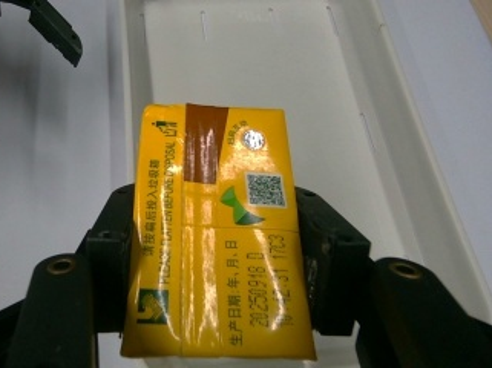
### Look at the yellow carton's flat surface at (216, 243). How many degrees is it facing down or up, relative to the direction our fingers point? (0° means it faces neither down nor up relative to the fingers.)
Up by 38°

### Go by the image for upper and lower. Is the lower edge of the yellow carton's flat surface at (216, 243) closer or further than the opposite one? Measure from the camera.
Closer

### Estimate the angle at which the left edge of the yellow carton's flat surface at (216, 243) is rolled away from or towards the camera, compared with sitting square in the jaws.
Towards the camera by 1°

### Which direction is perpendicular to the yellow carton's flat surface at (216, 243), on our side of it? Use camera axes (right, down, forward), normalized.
(0.20, -0.35, -0.92)

